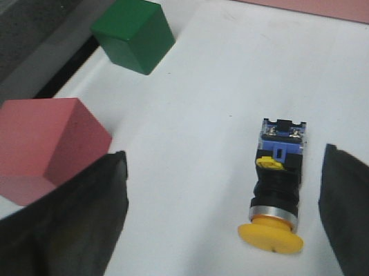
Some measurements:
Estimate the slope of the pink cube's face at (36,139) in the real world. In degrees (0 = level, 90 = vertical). 1 deg
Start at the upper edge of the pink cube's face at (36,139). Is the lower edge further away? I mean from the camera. nope
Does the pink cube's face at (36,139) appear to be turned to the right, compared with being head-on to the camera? nope
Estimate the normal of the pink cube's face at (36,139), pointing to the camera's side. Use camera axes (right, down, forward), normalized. x=-0.27, y=-0.48, z=-0.83
